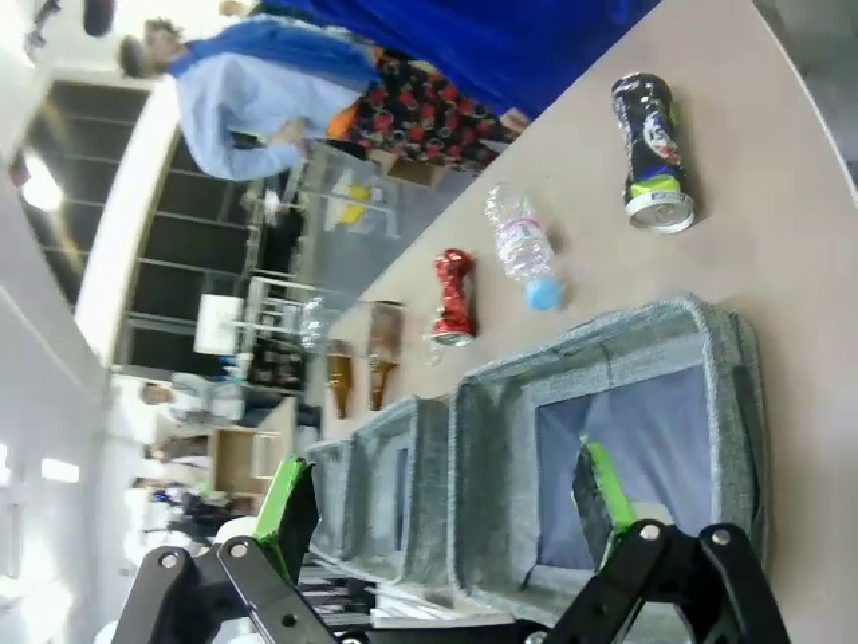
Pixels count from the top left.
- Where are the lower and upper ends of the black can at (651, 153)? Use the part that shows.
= (660, 233) and (638, 73)
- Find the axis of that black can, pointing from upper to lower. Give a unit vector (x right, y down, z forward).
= [-0.07, 0.98, -0.20]
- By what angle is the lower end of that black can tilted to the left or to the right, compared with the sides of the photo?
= To the right by 8 degrees.
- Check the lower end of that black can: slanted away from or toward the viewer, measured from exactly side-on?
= Toward the viewer.
